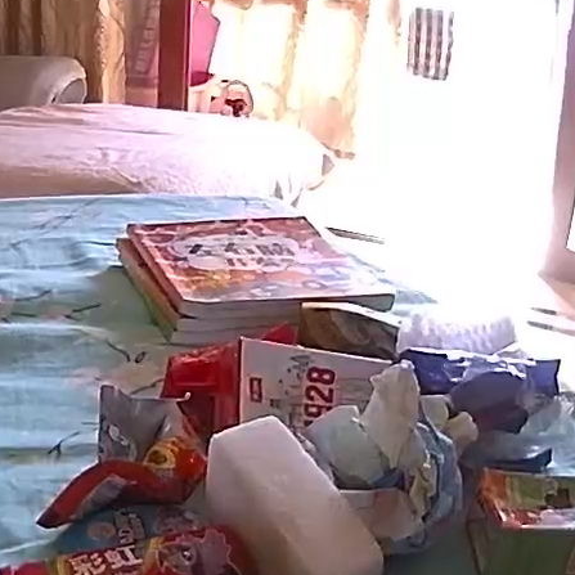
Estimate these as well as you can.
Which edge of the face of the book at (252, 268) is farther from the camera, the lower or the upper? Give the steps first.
Normal (right, down, forward): (0.12, -0.93, -0.35)
Result: upper

